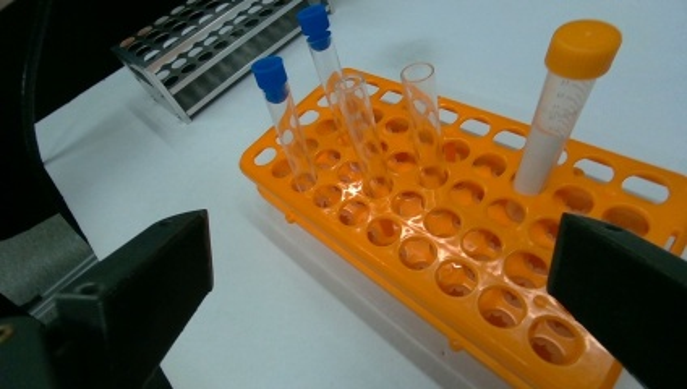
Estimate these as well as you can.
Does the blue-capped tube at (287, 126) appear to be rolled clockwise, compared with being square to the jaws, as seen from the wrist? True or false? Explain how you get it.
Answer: Ends: lower (309, 189); upper (264, 58)
Axis, upper to lower (right, down, forward): [0.17, 0.69, 0.70]
Fingers: [-0.01, -0.29, 0.96]
Result: false
